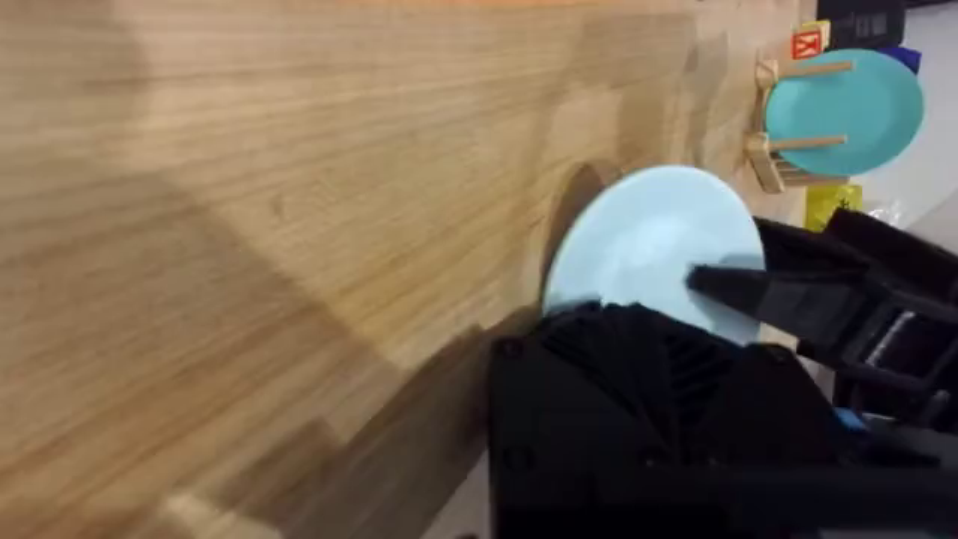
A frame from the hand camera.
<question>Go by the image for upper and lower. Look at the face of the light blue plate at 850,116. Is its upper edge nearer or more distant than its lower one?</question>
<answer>more distant</answer>
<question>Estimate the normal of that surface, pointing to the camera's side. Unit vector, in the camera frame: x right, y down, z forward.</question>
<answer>(-0.50, -0.18, -0.85)</answer>
